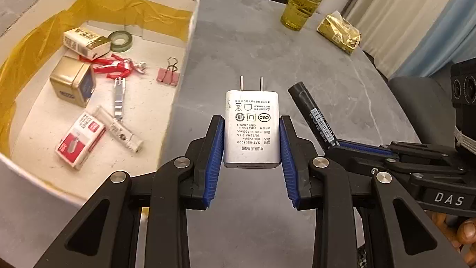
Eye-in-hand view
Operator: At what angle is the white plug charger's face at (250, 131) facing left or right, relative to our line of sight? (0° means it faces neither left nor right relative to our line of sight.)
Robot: Right by 7°
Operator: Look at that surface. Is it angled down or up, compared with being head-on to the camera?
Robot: Up
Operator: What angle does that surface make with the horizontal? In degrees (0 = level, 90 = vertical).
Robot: 23°
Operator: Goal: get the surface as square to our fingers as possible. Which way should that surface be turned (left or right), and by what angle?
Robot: Turn it left by 8°
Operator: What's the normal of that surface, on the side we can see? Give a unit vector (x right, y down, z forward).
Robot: x=0.06, y=-0.20, z=-0.98
